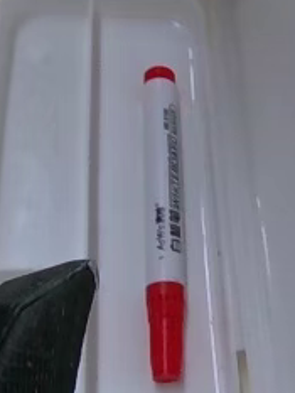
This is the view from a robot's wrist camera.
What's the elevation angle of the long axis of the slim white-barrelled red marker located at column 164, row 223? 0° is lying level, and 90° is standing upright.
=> 1°
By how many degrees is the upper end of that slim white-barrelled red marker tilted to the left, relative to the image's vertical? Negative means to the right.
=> 1
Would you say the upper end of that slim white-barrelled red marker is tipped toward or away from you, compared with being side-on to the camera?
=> away
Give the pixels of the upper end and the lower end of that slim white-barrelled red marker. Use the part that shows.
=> column 161, row 66 and column 168, row 382
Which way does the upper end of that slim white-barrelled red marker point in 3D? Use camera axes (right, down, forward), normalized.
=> x=-0.01, y=-0.83, z=0.56
